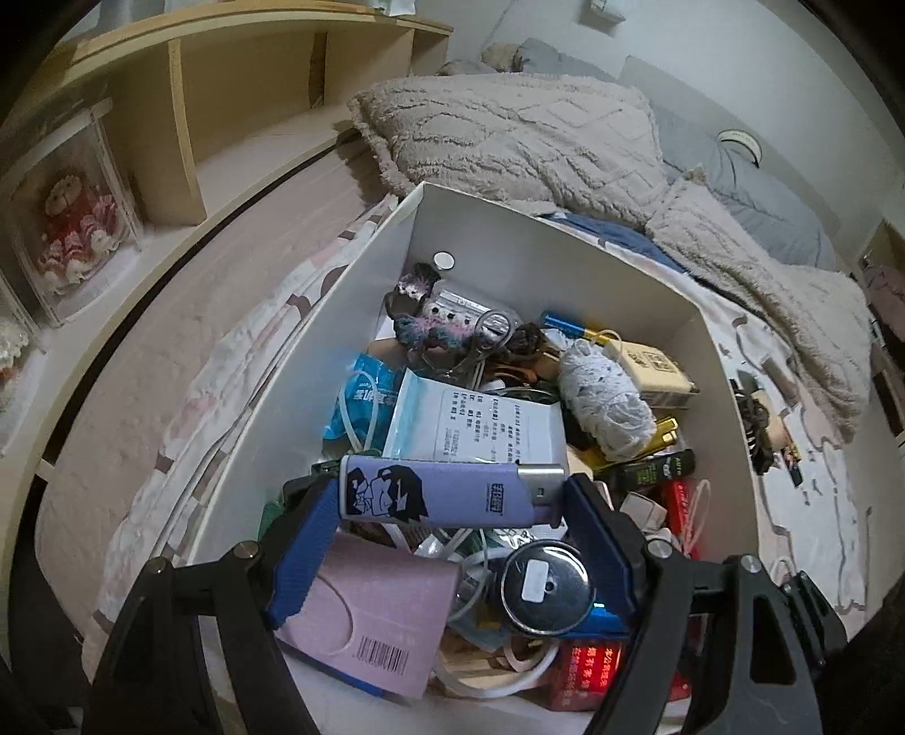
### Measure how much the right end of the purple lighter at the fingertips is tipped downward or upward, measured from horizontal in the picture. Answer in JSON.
{"direction": "down", "degrees": 3}

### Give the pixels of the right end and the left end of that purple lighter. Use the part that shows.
(566, 498) and (338, 485)

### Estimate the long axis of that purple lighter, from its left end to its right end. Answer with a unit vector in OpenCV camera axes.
x=1.00, y=0.05, z=-0.01

